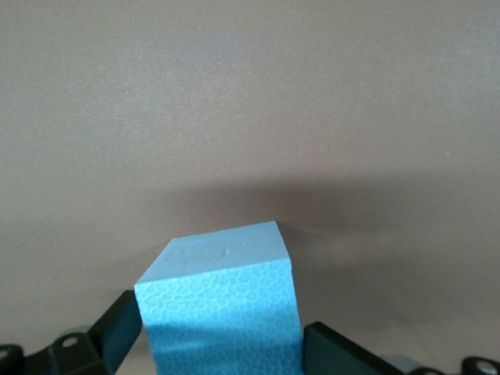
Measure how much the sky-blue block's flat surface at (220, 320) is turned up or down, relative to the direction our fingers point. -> 0°
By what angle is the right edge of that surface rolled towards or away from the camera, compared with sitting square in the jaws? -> Away by 1°
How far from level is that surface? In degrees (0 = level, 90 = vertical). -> 0°
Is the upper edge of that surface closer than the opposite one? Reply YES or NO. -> YES
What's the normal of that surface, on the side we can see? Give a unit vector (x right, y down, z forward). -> [0.01, 0.12, -0.99]
